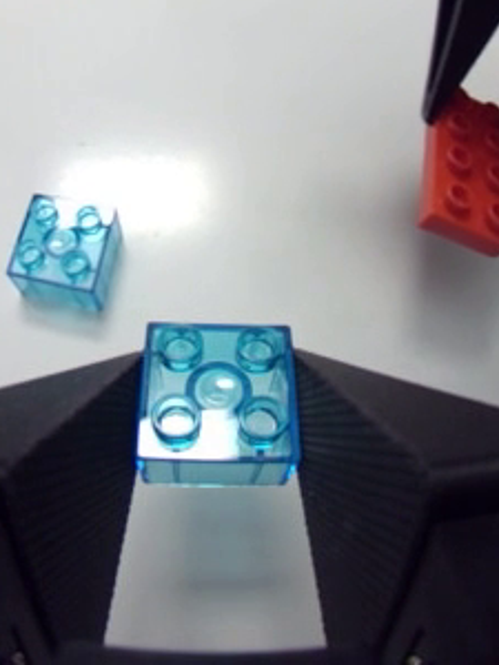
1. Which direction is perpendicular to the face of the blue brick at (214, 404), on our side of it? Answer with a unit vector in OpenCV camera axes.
[0.09, -0.32, -0.94]
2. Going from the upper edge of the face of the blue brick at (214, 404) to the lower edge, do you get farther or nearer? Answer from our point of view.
Nearer.
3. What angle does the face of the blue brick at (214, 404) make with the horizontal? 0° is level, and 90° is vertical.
5°.
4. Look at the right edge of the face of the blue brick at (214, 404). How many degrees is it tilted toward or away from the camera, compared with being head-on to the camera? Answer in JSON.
{"direction": "away", "degrees": 2}
